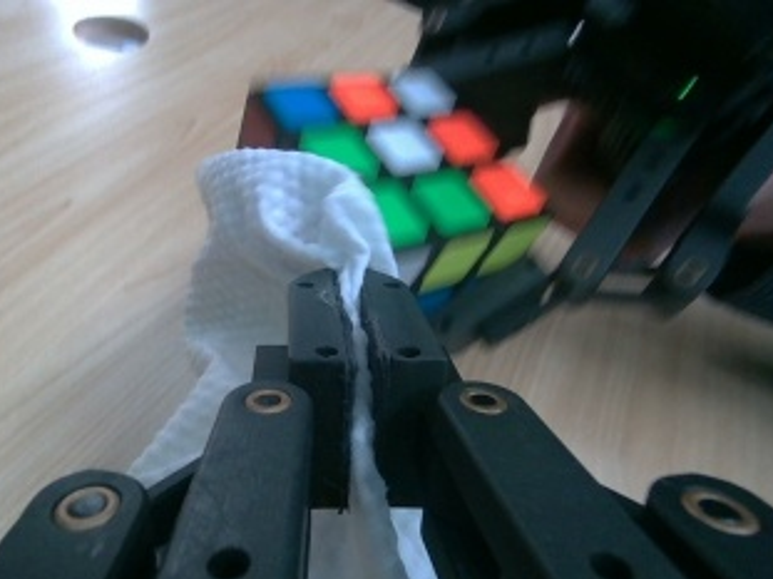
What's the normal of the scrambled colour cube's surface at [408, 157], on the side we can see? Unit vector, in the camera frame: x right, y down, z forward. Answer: x=0.34, y=-0.58, z=-0.74
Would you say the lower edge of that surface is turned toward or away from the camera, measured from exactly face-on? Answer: Toward
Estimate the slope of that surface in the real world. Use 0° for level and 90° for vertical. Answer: 4 degrees
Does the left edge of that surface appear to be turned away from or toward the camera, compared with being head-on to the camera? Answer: Toward
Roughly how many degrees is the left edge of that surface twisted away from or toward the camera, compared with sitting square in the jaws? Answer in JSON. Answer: {"direction": "toward", "degrees": 12}
